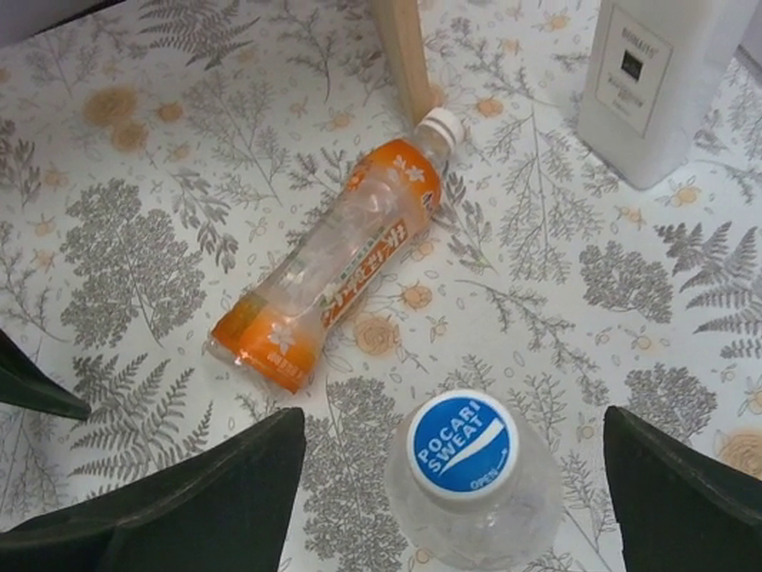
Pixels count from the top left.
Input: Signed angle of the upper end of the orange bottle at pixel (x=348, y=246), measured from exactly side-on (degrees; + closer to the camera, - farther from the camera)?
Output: -19
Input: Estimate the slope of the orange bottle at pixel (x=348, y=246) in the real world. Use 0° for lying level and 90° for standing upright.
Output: 1 degree.
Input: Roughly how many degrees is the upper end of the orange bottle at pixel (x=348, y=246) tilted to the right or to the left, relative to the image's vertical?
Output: Right by 39 degrees.
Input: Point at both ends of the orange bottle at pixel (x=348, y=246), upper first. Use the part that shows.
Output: (x=455, y=117) and (x=243, y=375)
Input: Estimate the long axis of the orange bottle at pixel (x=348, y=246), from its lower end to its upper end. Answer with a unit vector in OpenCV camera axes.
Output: [0.59, -0.76, 0.28]
